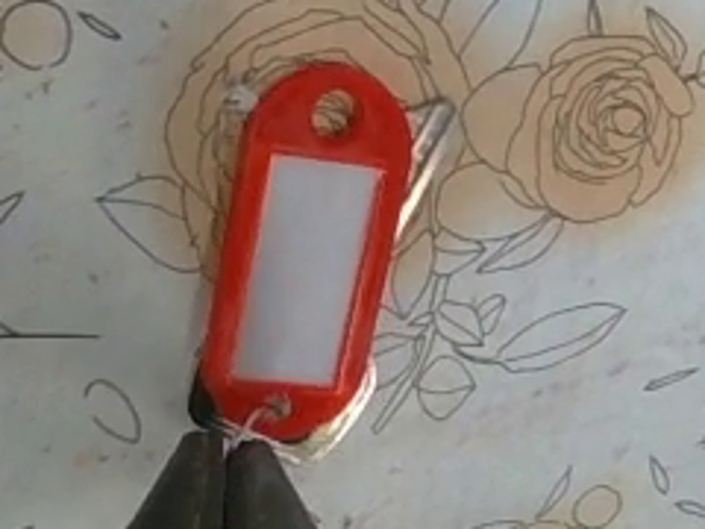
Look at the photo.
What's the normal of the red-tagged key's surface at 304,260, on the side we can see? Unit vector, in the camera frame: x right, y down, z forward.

[0.32, 0.31, -0.90]

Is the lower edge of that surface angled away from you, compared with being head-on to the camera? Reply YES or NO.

YES

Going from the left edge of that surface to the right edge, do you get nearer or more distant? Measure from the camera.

more distant

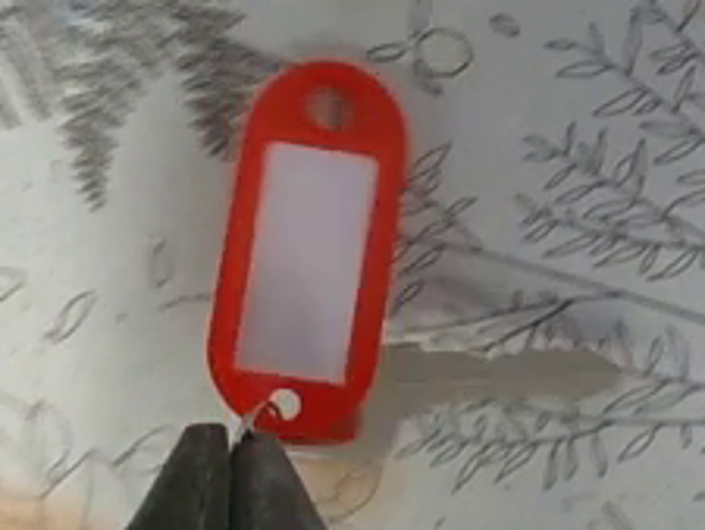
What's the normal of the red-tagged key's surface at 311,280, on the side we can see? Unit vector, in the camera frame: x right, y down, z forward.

[0.21, -0.01, -0.98]

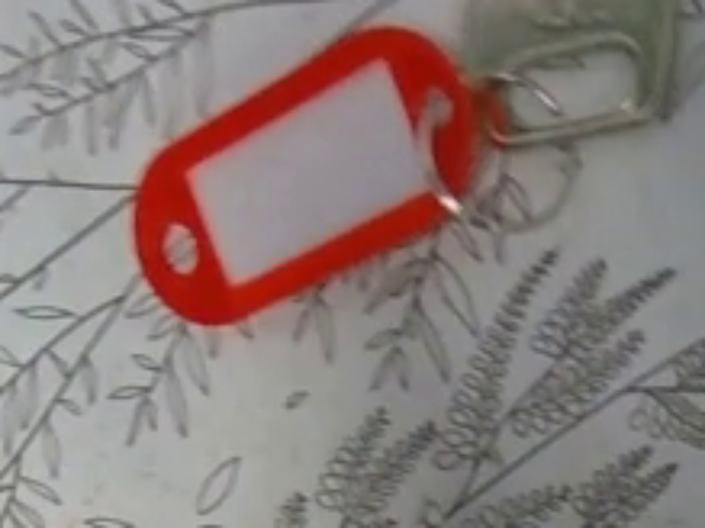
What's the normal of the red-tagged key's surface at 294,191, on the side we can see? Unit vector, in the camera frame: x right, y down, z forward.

[-0.42, -0.01, -0.91]

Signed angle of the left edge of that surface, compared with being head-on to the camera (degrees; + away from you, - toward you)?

27

